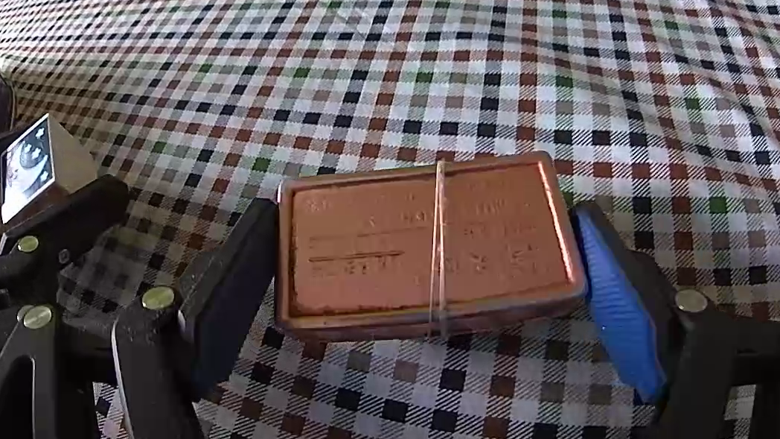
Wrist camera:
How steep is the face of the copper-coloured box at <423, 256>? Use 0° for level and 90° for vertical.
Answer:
4 degrees
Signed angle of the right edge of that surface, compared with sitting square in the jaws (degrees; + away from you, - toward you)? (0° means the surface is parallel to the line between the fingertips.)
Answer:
-3
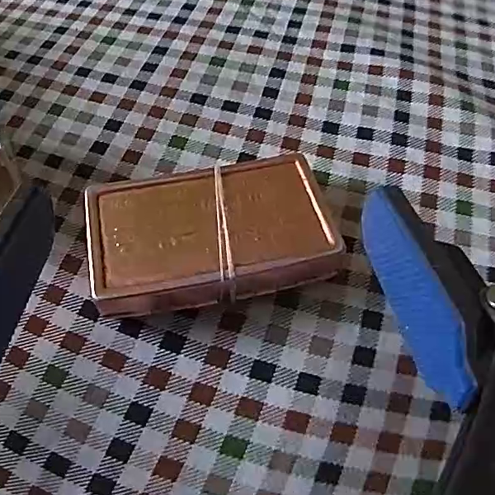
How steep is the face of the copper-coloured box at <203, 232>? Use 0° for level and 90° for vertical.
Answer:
1 degree
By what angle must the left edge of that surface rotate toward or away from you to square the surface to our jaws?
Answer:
turn it 2 degrees toward me
